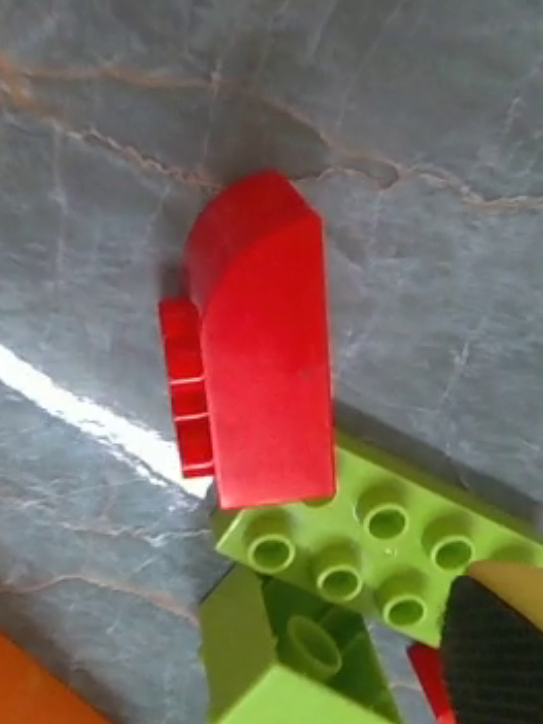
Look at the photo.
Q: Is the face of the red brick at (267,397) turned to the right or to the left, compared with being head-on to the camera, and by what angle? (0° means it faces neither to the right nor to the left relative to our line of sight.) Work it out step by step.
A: Normal (right, down, forward): [0.17, 0.42, -0.89]
Result: 10 degrees right
